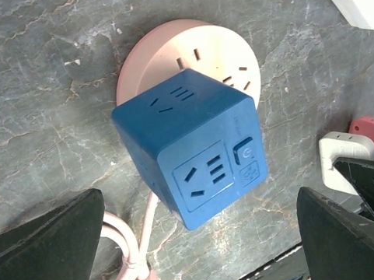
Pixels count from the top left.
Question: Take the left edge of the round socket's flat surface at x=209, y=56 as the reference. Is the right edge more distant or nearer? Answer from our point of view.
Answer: More distant.

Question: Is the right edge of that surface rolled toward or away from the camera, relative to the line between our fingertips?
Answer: Away from the camera.

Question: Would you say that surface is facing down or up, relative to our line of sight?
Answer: Down.

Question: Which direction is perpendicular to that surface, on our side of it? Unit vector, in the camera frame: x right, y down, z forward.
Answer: [0.52, 0.39, -0.76]

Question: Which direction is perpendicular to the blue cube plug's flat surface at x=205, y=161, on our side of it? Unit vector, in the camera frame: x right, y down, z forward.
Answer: [0.51, 0.38, -0.77]

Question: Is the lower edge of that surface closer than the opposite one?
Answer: No.

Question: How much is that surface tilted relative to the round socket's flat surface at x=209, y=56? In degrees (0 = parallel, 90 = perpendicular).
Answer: 1 deg.

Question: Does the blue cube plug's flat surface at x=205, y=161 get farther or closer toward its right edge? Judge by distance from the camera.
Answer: Farther.

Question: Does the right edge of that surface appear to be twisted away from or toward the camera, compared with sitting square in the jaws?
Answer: Away from the camera.

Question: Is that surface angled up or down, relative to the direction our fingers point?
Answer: Up.

